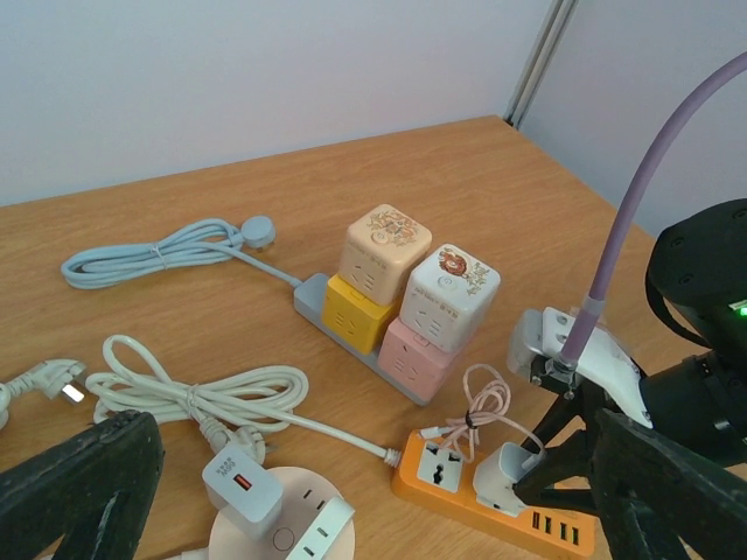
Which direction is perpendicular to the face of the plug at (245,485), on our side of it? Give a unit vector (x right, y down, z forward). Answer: x=0.16, y=-0.66, z=-0.73
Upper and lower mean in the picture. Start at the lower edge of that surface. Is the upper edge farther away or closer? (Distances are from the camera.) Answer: farther away
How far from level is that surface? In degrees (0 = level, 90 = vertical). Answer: 1 degree
